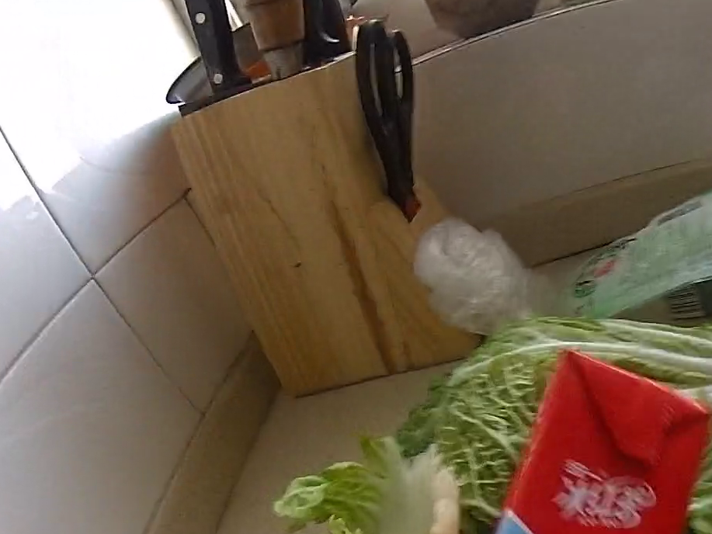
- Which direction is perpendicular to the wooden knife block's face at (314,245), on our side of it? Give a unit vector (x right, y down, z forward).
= [-0.36, 0.51, -0.78]
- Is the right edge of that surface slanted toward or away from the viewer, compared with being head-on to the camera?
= Toward.
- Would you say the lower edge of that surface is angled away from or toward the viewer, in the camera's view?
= Away.
